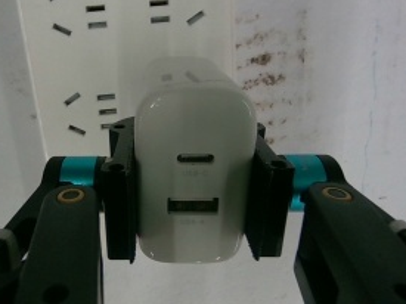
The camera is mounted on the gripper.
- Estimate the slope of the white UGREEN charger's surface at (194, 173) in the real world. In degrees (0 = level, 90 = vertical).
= 3 degrees
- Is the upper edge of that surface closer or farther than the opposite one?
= closer
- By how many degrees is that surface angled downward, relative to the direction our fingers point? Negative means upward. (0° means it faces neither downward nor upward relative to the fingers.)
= 0
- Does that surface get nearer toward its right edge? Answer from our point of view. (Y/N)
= N
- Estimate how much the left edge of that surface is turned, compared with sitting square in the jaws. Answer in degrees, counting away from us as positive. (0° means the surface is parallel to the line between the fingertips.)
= 0
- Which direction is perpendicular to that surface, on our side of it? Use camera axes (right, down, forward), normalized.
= x=0.15, y=0.38, z=-0.91
